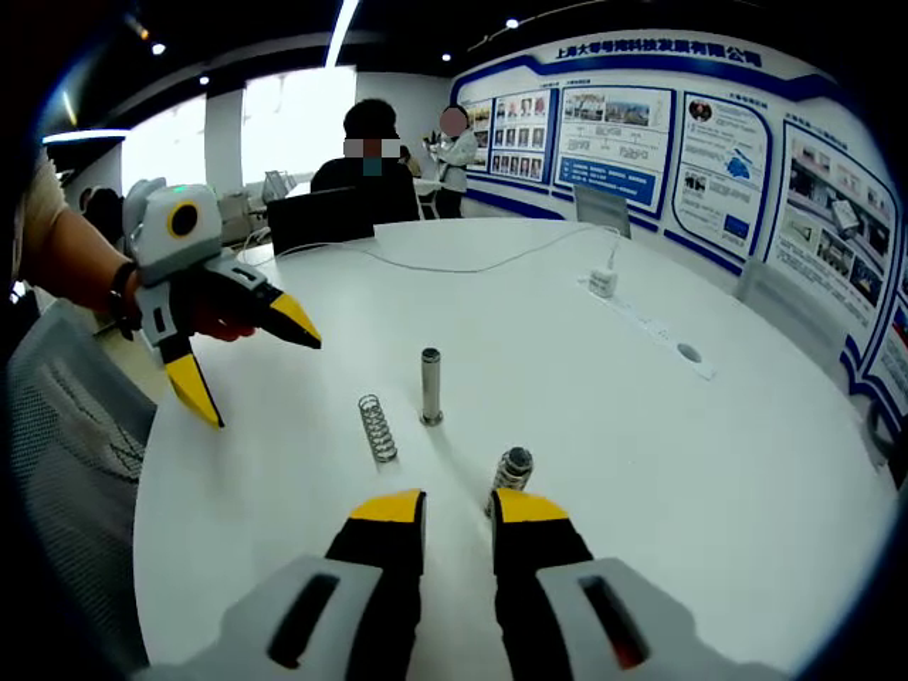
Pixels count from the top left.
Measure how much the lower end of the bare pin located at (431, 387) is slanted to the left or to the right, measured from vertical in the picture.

to the right by 1°

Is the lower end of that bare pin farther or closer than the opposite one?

farther

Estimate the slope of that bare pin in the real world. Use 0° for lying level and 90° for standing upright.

90°

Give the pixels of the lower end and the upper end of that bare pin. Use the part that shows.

(431, 426) and (431, 348)

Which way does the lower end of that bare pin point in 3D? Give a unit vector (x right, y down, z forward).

(-0.04, 0.83, 0.56)

